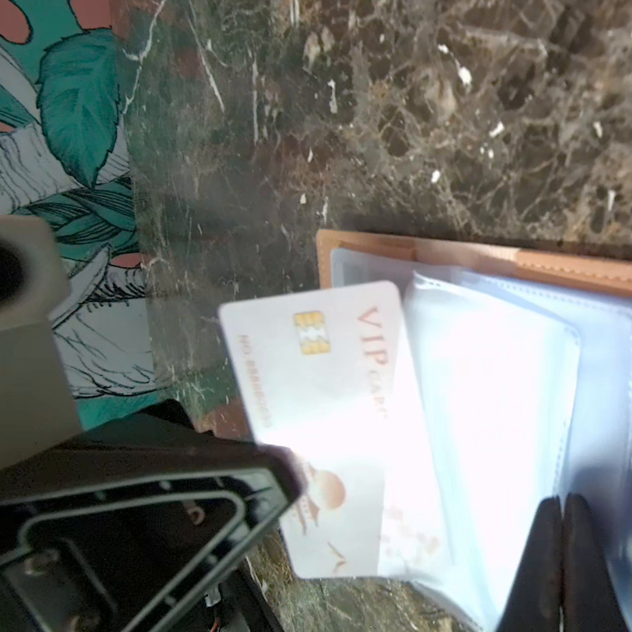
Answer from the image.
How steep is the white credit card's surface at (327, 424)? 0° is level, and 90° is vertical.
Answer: 36°.
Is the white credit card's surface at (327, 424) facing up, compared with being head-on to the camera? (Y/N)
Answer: N
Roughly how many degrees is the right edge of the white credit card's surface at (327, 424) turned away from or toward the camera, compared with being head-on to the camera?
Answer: Toward by 32°.
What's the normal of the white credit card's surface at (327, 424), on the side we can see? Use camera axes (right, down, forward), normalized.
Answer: [-0.52, 0.25, -0.82]
